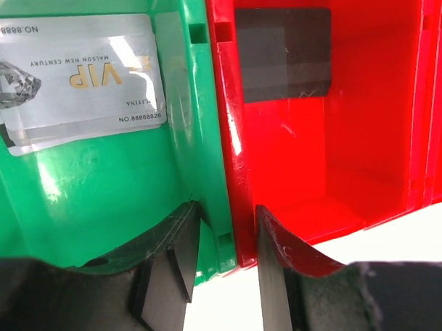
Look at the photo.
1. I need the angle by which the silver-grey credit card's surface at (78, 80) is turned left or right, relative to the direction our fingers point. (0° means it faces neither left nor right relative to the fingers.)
23 deg right
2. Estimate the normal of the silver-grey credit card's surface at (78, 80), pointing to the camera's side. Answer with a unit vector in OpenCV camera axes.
x=0.29, y=0.27, z=-0.92
